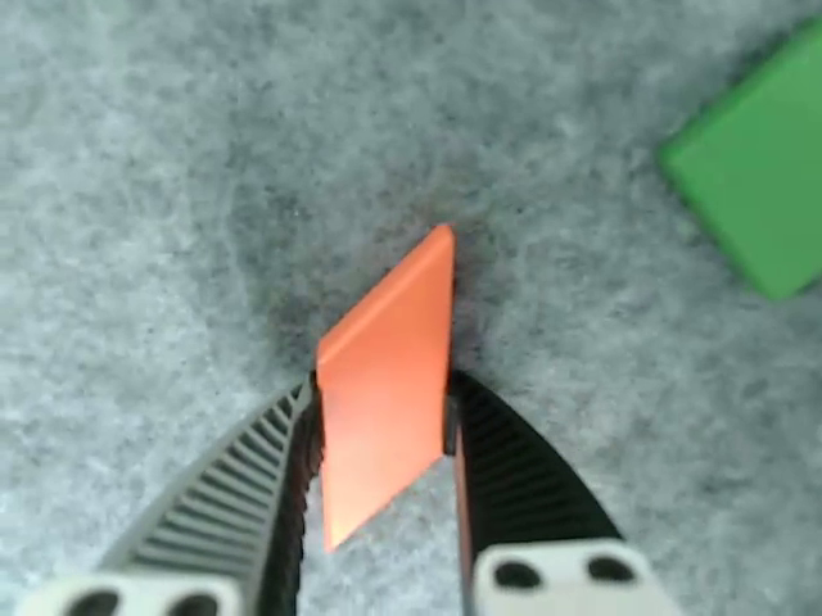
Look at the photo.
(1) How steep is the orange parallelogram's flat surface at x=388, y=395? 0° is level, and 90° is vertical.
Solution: 6 degrees
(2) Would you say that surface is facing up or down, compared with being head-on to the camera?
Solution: down
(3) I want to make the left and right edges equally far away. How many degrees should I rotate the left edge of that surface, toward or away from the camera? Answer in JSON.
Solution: {"turn": "away", "degrees": 1}
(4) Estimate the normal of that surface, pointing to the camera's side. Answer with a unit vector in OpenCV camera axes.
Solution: [0.05, 0.46, -0.89]
